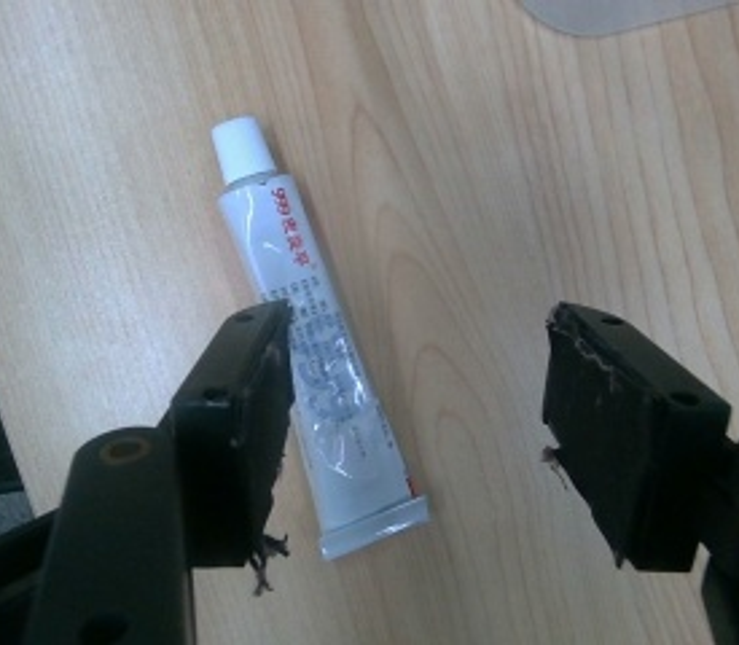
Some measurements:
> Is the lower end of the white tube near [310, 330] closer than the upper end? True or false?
False
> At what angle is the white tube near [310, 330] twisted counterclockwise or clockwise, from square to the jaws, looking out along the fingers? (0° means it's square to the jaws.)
CCW by 19 degrees
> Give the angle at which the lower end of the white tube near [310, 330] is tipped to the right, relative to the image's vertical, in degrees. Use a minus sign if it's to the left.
20
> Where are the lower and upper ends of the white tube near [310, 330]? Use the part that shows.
[385, 537] and [234, 119]
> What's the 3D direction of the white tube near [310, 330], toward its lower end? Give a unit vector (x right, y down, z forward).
x=0.32, y=0.93, z=0.18
